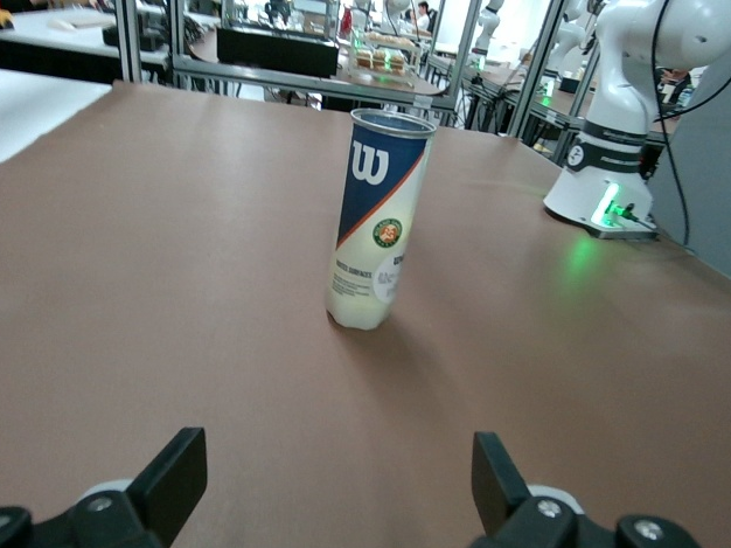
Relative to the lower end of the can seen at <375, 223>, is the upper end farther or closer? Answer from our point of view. Closer.
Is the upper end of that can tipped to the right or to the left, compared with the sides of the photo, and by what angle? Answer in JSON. {"direction": "right", "degrees": 12}
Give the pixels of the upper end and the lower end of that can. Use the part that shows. <399, 112> and <352, 328>
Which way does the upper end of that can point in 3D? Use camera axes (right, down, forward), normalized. [0.18, -0.83, -0.52]
